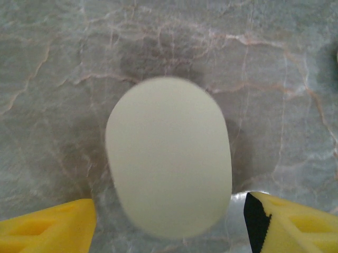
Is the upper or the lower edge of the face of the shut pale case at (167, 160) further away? lower
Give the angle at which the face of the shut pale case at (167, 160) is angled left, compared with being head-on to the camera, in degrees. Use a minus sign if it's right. -3
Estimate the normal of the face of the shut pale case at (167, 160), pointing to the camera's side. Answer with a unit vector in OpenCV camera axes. x=0.06, y=0.23, z=-0.97
